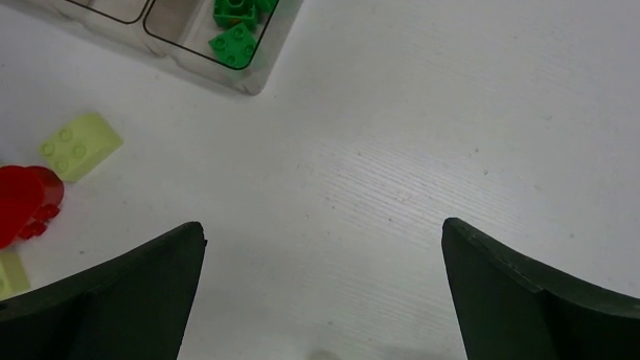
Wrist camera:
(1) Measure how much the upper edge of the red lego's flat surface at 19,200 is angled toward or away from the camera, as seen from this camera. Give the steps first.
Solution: Normal (right, down, forward): (0.22, -0.01, -0.97)
Result: 2° toward
